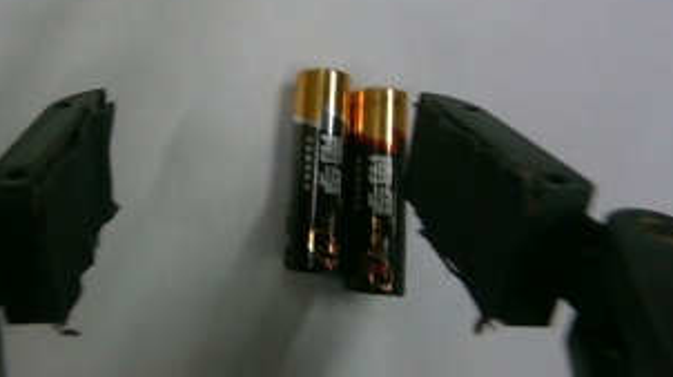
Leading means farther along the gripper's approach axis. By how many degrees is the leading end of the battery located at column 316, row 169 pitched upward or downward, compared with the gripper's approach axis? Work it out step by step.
Ends: upper column 322, row 69; lower column 310, row 272
Axis, lower to upper (right, down, forward): (0.06, -0.99, 0.11)
Fingers: (-0.22, -0.45, 0.87)
Result: 58° up
